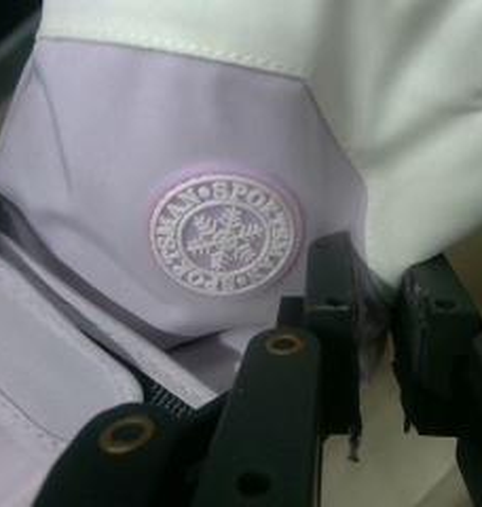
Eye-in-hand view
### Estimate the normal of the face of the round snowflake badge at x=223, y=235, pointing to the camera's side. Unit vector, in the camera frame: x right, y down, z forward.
[0.01, 0.42, -0.91]

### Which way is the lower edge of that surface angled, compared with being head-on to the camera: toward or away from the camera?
away from the camera

